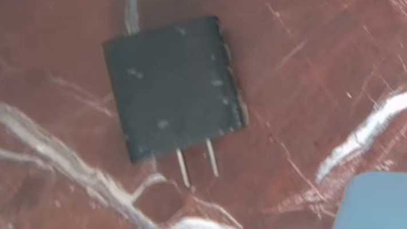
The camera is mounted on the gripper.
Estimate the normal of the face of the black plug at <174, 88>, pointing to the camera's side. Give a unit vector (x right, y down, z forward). [-0.15, 0.01, -0.99]
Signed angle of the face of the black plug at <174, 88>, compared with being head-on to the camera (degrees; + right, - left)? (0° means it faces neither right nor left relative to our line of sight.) -12
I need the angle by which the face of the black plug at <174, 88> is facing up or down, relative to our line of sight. 3 degrees up
